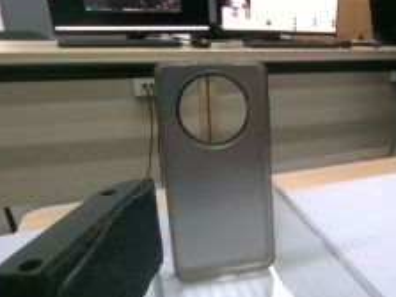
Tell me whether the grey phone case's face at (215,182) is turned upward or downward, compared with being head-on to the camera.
Down
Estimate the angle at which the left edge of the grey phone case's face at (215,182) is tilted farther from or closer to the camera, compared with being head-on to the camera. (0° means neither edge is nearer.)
Closer by 5°
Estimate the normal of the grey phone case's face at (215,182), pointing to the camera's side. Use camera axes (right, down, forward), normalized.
(0.03, 0.20, -0.98)
